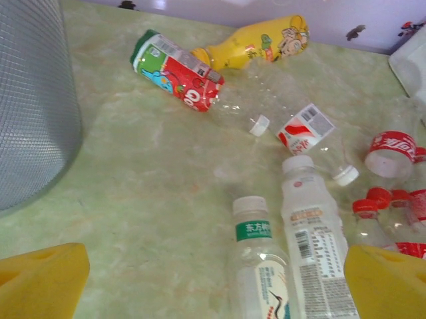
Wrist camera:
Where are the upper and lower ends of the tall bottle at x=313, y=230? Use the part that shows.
x=298, y=155 and x=330, y=318
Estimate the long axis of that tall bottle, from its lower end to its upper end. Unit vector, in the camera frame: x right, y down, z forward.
x=-0.02, y=-0.88, z=0.47
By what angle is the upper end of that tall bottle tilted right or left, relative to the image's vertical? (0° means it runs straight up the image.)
11° left
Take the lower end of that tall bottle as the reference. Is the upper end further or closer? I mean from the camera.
further
